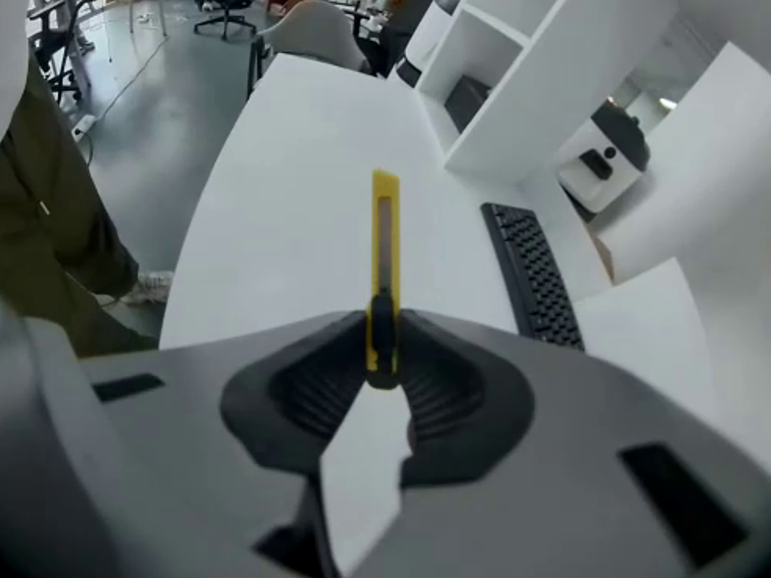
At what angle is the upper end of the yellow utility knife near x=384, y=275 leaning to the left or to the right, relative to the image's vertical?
2 degrees to the right
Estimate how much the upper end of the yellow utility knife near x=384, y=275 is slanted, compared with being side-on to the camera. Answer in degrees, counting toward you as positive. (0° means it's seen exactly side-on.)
1
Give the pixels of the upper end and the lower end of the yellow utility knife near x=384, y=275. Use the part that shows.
x=387, y=171 and x=381, y=387
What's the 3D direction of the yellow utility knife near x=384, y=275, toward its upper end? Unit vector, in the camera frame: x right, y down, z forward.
(0.03, -1.00, -0.07)
